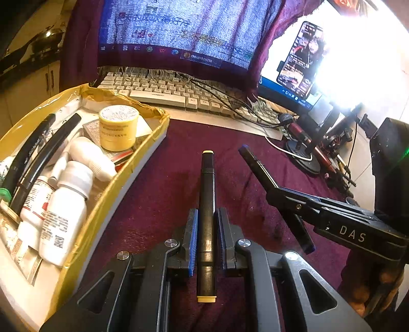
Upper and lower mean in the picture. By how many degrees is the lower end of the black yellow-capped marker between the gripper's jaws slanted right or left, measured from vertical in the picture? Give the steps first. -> Ends: lower (205, 302); upper (207, 150)
Result: Left by 1°.
